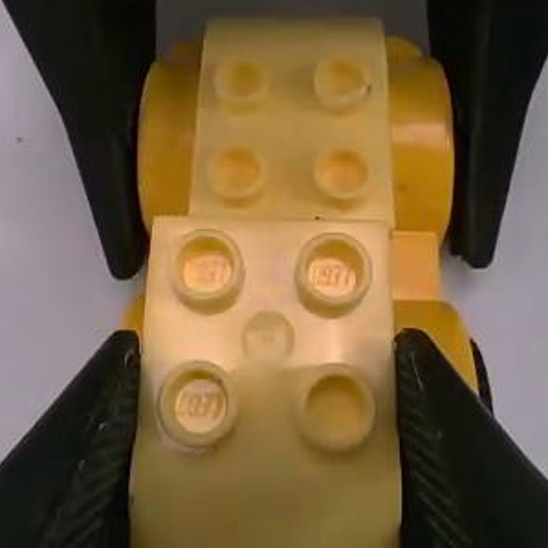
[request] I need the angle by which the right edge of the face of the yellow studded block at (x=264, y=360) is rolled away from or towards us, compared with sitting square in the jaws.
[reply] towards by 1 degree
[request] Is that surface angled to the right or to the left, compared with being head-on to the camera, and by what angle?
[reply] left by 1 degree
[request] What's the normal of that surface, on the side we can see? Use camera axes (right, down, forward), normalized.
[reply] x=0.00, y=-0.22, z=-0.98
